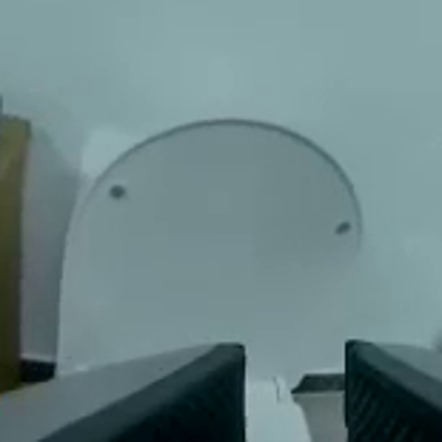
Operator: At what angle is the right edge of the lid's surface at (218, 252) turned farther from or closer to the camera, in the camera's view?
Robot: Farther from the camera by 10°
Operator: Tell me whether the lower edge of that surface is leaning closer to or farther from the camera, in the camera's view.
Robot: Farther from the camera
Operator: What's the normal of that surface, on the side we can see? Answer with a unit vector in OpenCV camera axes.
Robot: [0.14, 0.50, -0.86]
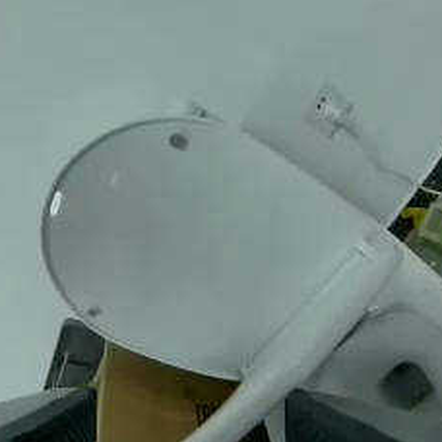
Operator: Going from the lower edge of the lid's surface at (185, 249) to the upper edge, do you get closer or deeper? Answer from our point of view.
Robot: Closer
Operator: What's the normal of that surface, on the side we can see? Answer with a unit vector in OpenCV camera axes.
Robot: [0.12, 0.43, -0.89]
